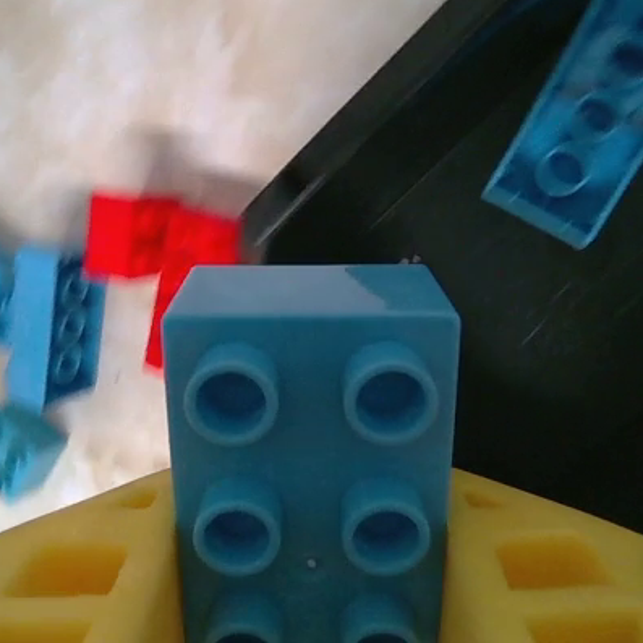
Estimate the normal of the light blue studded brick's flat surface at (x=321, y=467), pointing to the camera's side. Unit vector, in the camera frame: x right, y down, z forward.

(0.01, 0.28, -0.96)

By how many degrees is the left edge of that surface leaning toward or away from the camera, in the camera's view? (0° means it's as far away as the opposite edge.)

0 degrees

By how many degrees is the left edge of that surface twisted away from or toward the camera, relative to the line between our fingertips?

2 degrees away from the camera

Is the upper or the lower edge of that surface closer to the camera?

the upper edge

